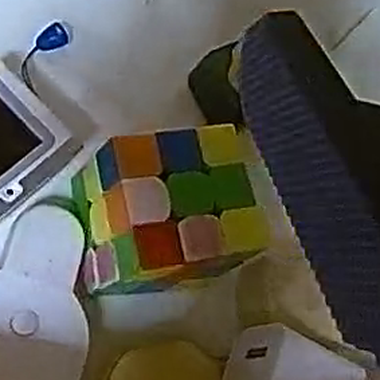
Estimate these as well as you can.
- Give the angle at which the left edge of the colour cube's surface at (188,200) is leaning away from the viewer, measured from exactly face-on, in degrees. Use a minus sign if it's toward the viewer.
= -27
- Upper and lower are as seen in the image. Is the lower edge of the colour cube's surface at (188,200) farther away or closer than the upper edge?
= Closer
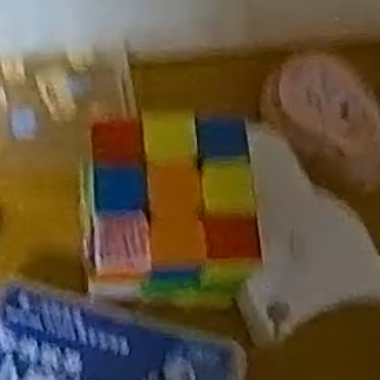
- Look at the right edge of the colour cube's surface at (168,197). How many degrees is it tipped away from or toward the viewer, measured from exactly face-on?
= 10 deg away
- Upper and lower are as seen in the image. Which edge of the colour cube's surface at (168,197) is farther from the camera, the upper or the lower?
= Upper
